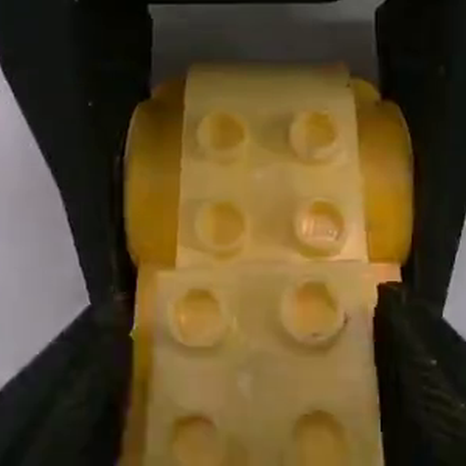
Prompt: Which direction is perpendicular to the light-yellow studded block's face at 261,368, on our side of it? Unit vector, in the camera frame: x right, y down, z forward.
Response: [-0.04, -0.21, -0.98]

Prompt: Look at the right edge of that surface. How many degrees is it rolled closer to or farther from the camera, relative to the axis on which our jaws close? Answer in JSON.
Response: {"direction": "none", "degrees": 0}

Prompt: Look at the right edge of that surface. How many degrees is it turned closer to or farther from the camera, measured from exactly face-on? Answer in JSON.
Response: {"direction": "none", "degrees": 0}

